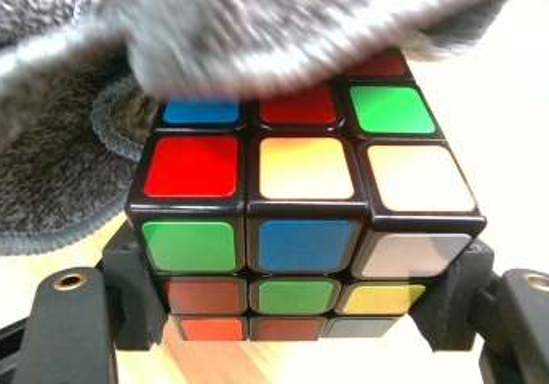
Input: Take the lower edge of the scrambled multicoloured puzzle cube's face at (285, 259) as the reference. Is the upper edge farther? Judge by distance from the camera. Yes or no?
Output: No.
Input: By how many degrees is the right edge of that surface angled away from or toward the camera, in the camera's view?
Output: Away from the camera by 5 degrees.
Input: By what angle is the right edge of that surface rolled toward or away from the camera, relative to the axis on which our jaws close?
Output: 0 degrees.
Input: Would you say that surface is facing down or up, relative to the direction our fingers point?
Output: Down.
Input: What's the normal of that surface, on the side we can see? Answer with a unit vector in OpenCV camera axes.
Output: x=0.04, y=0.72, z=-0.69
